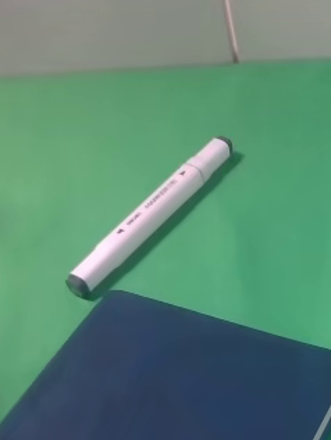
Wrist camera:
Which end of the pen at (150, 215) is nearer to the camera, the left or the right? left
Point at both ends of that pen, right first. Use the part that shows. (228, 142) and (70, 289)
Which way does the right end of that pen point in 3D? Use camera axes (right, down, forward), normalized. [0.62, -0.60, 0.51]
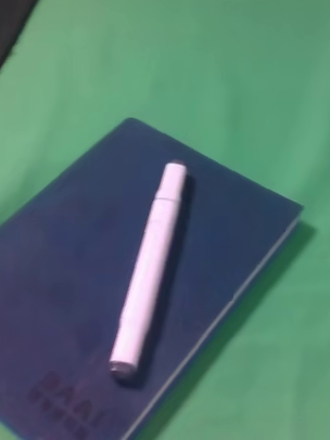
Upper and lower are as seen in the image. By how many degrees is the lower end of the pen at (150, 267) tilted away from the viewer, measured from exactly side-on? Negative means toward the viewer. -31
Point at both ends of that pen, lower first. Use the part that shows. (120, 379) and (177, 161)
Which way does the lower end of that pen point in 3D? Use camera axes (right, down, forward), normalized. [-0.21, 0.80, -0.56]
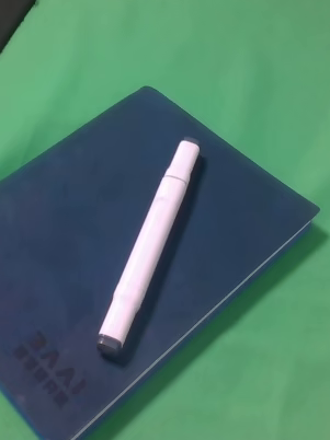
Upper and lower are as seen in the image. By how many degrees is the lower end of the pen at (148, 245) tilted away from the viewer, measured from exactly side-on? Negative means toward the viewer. -30
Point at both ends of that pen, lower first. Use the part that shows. (103, 354) and (193, 139)
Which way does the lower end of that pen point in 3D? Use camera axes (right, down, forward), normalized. [-0.33, 0.79, -0.52]
